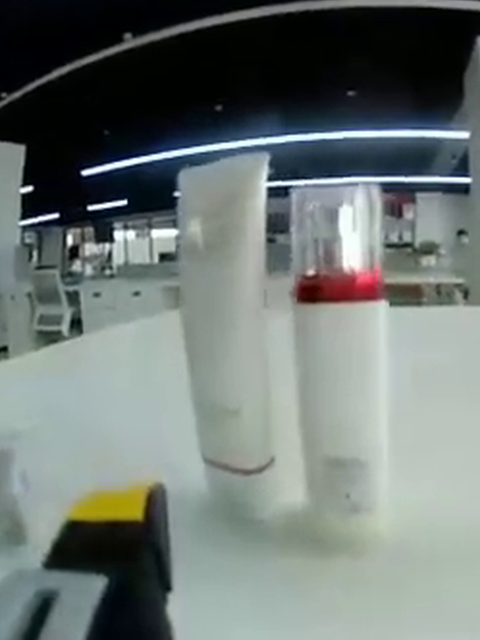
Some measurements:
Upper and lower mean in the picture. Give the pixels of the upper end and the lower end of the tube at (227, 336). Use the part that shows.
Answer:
(227, 154) and (247, 517)
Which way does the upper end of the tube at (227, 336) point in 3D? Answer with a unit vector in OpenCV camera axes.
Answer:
x=-0.04, y=-0.99, z=-0.13
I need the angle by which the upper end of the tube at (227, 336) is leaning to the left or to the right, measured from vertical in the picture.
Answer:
Left by 3°.
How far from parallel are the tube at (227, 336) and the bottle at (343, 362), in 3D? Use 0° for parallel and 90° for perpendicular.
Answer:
4°.
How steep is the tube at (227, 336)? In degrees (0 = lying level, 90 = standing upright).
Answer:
89°.
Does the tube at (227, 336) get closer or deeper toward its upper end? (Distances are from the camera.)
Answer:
Closer.
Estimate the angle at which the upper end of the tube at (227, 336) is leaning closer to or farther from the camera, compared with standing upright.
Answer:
0°.
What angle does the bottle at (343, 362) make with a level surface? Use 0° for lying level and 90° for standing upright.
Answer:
86°.
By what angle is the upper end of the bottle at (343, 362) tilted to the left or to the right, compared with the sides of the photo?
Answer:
Left by 3°.
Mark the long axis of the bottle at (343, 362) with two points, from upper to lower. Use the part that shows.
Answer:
(337, 184) and (353, 538)
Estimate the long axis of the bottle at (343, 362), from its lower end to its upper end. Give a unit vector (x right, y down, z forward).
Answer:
x=-0.06, y=-1.00, z=-0.06
